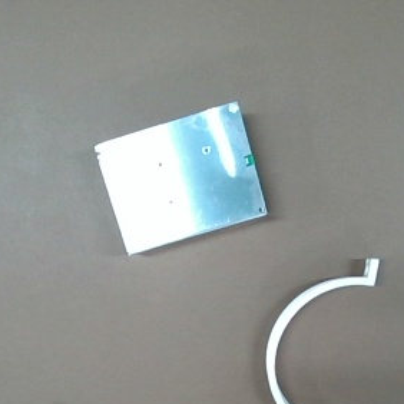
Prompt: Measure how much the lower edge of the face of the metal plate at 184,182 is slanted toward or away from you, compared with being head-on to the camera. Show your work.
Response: Normal (right, down, forward): x=-0.05, y=-0.04, z=-1.00
Result: toward by 4°

